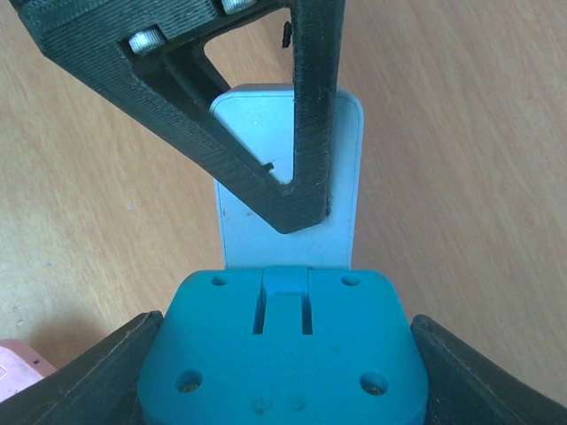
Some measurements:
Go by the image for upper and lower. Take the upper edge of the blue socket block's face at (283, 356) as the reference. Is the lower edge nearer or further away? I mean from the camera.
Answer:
nearer
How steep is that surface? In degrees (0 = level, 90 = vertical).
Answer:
56°
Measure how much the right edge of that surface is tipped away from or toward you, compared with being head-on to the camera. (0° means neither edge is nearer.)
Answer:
toward by 1°
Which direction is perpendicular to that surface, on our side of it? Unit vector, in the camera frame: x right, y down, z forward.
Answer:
x=-0.01, y=-0.89, z=-0.46
